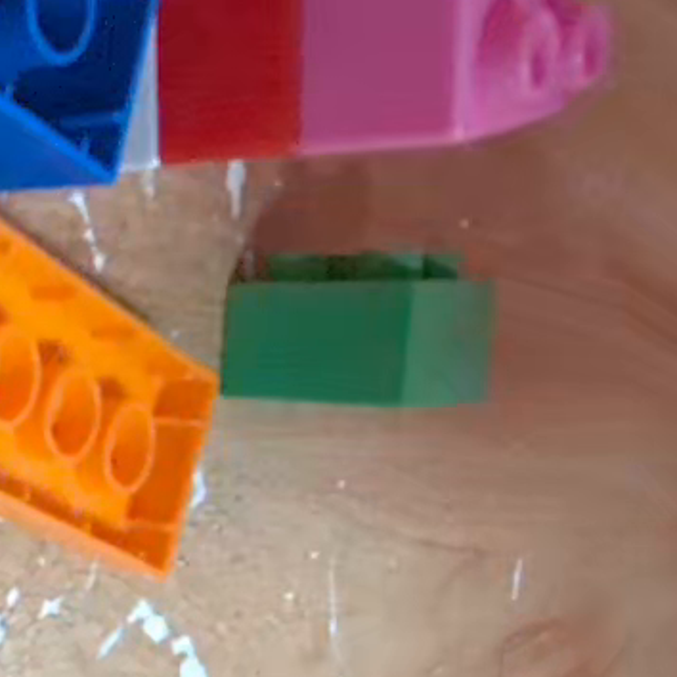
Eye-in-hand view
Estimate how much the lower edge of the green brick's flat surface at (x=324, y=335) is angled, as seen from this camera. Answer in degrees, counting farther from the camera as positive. 3
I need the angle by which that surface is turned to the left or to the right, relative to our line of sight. 26 degrees left
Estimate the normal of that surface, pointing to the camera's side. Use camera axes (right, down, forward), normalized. x=-0.42, y=0.05, z=-0.90
